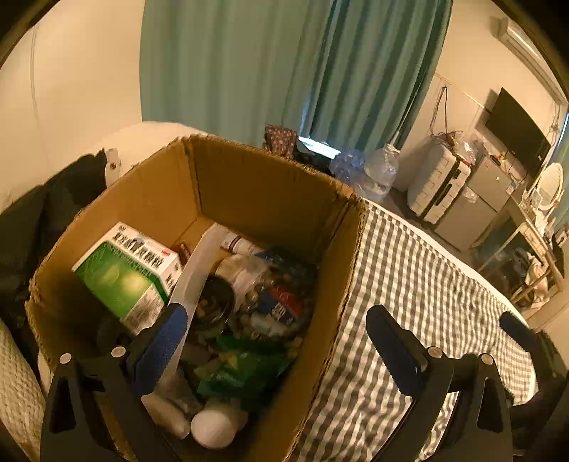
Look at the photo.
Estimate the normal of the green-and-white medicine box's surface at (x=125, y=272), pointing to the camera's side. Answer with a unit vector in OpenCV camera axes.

x=0.20, y=-0.65, z=-0.73

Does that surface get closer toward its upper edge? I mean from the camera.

no

